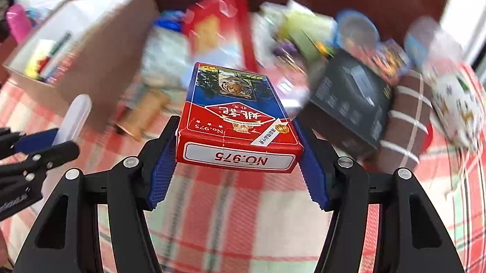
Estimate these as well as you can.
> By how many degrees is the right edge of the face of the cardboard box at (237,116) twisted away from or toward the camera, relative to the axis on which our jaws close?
11° away
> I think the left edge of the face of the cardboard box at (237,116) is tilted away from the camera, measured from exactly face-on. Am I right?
No
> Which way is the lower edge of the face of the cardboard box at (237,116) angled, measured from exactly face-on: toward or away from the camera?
Toward
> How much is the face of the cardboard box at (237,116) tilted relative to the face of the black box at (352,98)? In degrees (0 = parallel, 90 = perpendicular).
35°
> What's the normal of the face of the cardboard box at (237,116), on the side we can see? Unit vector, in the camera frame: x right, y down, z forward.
x=0.20, y=-0.74, z=-0.64
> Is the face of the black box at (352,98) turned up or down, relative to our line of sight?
Up
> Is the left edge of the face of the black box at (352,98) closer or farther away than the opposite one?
Closer
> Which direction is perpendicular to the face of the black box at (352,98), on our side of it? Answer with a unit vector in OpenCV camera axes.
x=0.12, y=-0.24, z=-0.96
